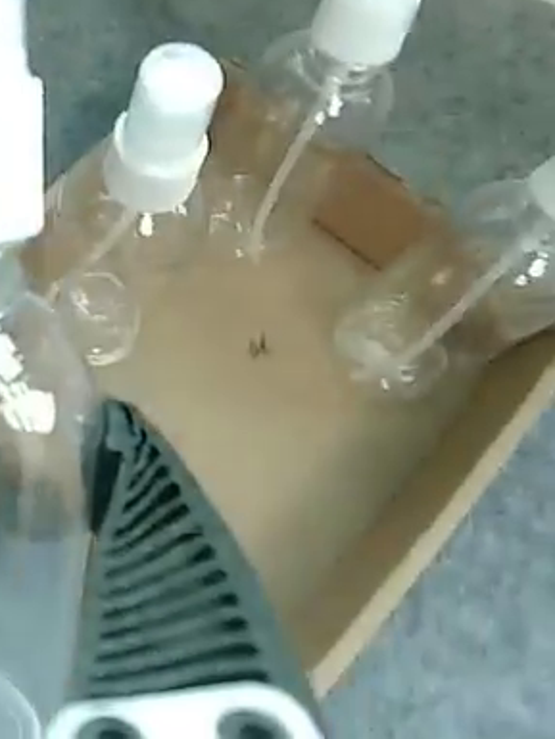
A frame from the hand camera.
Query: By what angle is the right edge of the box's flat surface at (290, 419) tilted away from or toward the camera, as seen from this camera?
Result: 19 degrees away from the camera.
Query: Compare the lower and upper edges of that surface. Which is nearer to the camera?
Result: The lower edge.
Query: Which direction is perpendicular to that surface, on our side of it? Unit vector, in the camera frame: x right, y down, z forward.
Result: [0.30, -0.33, -0.90]
